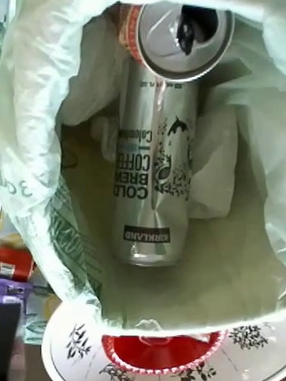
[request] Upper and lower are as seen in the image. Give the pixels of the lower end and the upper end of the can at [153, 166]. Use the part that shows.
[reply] [150, 265] and [156, 63]
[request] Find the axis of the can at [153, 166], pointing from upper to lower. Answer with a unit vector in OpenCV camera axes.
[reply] [-0.02, 0.99, 0.12]
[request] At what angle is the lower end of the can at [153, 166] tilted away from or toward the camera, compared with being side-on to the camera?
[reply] 5 degrees away
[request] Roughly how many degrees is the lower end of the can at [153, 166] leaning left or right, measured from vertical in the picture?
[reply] 2 degrees left
